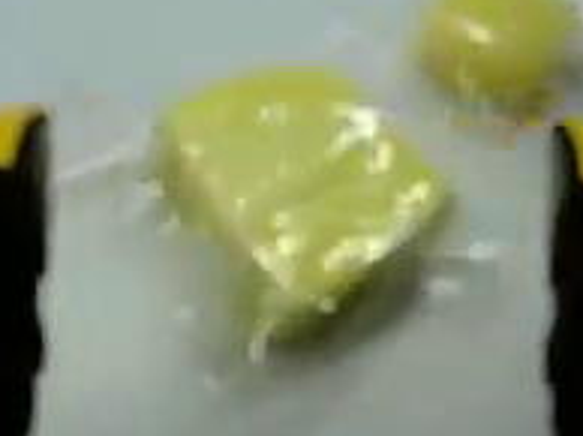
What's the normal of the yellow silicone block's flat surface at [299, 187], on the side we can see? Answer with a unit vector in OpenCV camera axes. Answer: (0.21, -0.50, -0.84)
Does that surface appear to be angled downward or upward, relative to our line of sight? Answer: up
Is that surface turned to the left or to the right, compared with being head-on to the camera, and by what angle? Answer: 15 degrees right
